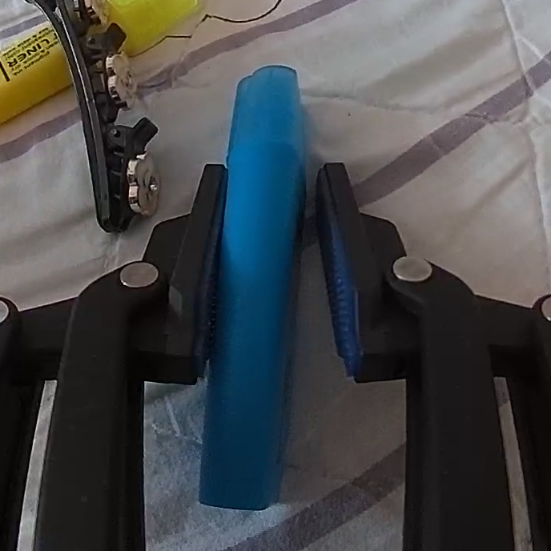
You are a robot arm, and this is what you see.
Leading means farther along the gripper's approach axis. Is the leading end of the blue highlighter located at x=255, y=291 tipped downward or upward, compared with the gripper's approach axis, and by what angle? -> Up by 32°.
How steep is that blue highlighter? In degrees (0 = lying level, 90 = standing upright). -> 3°.
